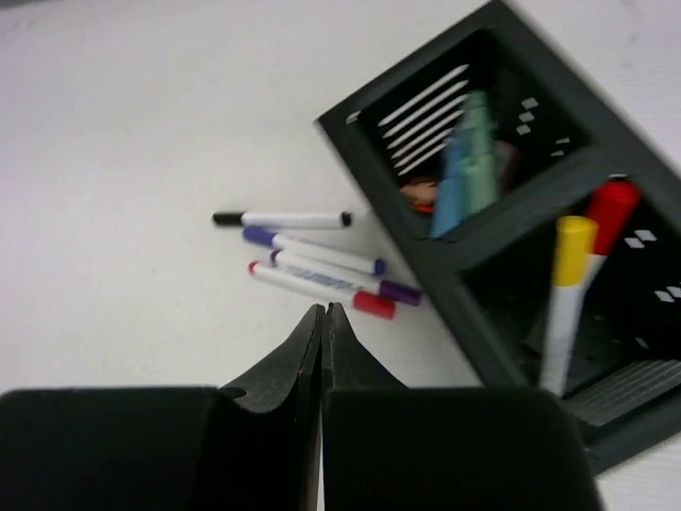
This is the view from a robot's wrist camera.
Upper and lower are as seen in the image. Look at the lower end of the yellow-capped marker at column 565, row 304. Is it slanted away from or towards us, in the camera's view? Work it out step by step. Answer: Ends: lower column 552, row 393; upper column 578, row 216
Axis, upper to lower (right, down, forward): (0.19, 0.81, 0.56)
Result: Away.
